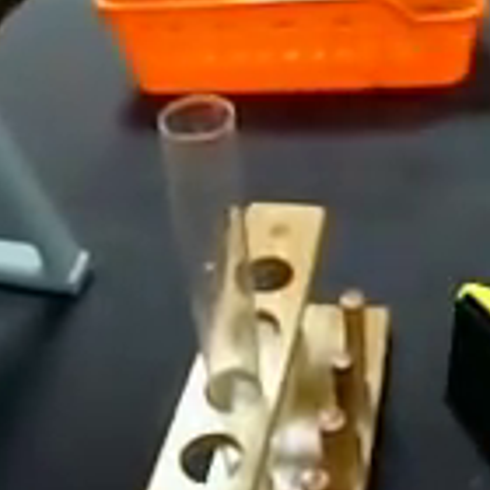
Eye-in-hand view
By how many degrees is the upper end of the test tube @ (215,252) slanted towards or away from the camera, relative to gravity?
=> 1° towards
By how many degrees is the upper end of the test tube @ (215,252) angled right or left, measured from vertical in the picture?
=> 10° left
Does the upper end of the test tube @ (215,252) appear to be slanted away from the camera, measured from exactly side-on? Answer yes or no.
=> no
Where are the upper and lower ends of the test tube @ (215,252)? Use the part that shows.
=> (188,96) and (241,408)
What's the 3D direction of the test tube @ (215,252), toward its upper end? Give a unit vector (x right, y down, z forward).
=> x=-0.10, y=-0.71, z=-0.70
